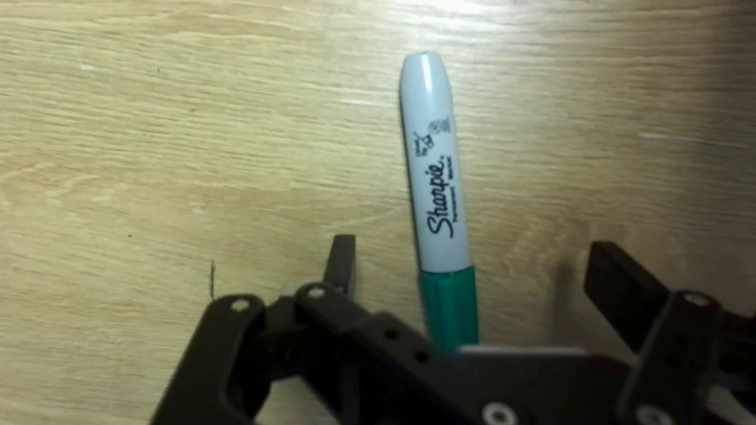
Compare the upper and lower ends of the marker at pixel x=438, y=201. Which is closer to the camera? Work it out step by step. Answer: Ends: lower x=454, y=350; upper x=421, y=52
Axis, upper to lower (right, down, forward): [0.14, 0.97, 0.22]
Result: upper
